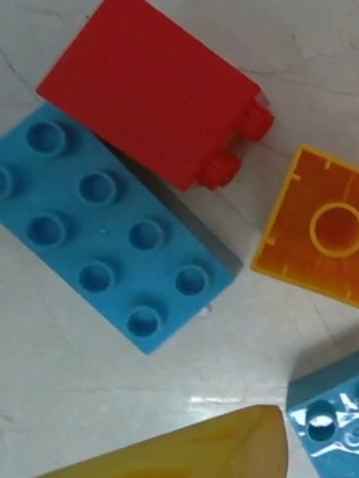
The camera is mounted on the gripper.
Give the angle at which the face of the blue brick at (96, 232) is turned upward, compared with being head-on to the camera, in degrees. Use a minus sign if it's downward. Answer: -6
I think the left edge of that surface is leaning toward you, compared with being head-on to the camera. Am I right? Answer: no
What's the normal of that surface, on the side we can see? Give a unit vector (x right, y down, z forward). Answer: x=-0.16, y=0.11, z=-0.98
